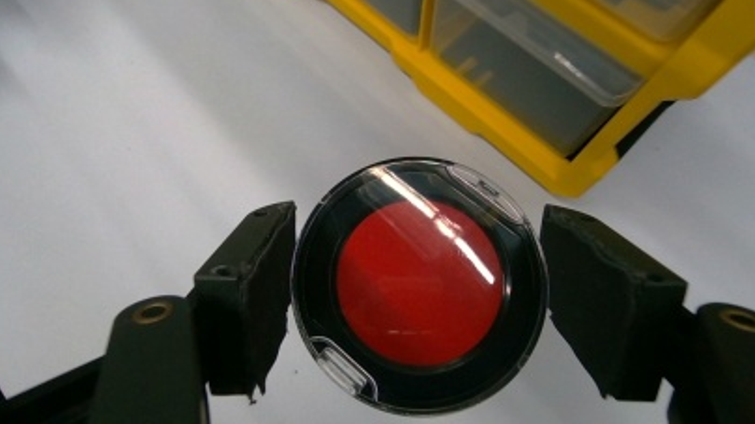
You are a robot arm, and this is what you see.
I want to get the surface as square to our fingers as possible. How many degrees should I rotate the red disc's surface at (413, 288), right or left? Turn it right by 3°
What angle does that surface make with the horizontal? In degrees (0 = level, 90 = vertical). 3°
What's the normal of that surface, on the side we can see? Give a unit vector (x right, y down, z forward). (-0.03, -0.27, -0.96)
